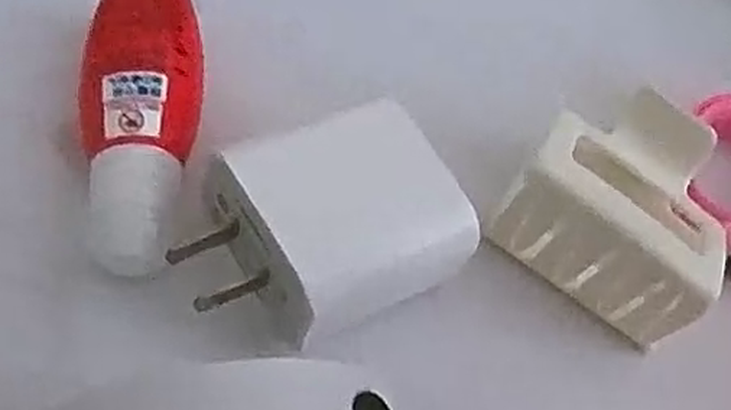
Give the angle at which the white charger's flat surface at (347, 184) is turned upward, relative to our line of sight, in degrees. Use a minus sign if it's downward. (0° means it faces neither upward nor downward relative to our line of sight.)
32
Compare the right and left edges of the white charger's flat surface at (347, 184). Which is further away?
Right
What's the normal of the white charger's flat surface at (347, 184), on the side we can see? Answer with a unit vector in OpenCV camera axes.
(0.26, -0.49, -0.83)
